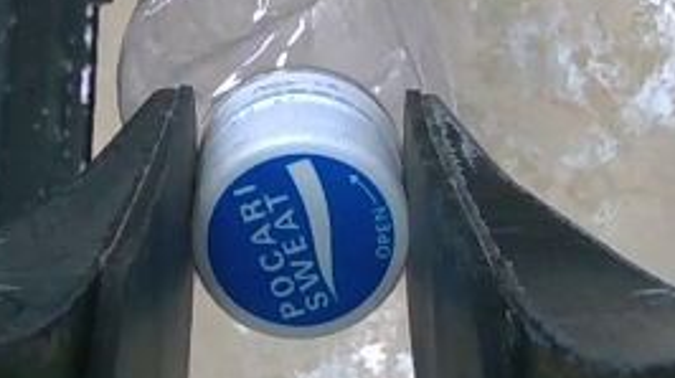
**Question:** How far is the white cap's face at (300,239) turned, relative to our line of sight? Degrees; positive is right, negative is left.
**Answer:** 3

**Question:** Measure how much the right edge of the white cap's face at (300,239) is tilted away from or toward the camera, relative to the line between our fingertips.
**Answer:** away from the camera by 4°

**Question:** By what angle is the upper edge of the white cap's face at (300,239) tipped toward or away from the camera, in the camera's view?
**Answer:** toward the camera by 23°

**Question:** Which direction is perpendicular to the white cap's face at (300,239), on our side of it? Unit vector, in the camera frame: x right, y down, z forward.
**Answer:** (0.09, 0.35, -0.93)

